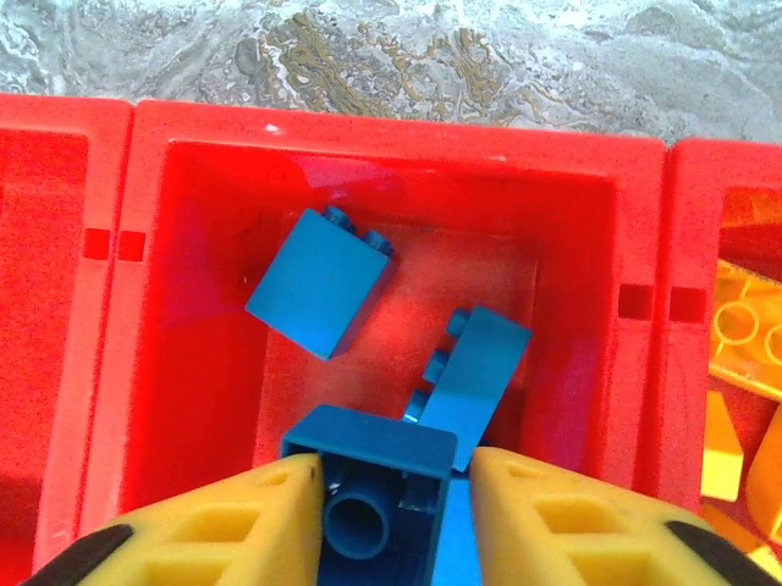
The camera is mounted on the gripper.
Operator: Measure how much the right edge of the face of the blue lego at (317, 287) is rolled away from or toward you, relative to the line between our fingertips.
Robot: toward by 3°
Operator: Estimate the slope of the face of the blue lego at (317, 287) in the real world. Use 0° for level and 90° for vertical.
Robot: 3°
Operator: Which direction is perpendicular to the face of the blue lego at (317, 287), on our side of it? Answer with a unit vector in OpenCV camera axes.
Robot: (-0.06, -0.05, -1.00)
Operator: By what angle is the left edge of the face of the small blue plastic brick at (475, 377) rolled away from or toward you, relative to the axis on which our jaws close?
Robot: away by 6°
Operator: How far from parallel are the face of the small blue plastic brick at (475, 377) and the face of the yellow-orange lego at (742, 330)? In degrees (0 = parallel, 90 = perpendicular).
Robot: 6°
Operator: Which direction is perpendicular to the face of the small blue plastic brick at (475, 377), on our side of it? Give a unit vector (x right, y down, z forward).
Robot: (-0.12, -0.04, -0.99)
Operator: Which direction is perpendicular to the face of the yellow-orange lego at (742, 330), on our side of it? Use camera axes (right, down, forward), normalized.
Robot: (-0.20, 0.02, -0.98)
